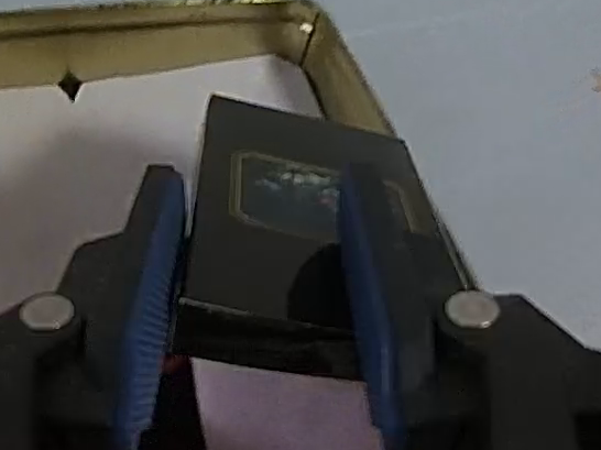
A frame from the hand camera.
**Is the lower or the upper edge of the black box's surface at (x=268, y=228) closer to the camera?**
Lower

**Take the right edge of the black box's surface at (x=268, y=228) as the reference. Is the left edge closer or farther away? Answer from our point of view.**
Closer

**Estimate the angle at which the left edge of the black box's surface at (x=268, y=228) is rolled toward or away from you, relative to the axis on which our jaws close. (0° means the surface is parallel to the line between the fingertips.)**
13° toward

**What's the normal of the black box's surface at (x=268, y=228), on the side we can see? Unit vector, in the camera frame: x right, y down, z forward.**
[0.26, -0.66, -0.71]

